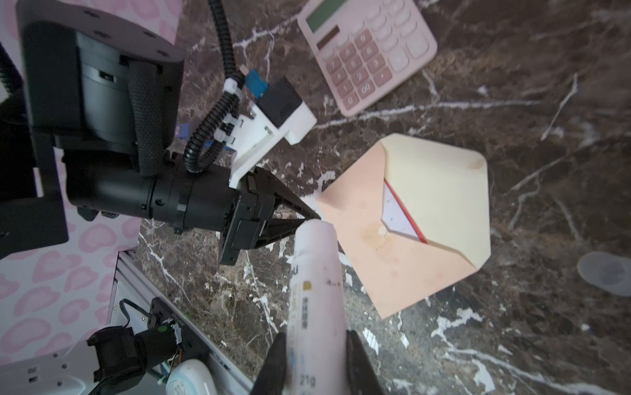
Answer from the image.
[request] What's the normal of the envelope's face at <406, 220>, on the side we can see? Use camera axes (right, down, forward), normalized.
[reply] x=-0.48, y=-0.07, z=-0.88
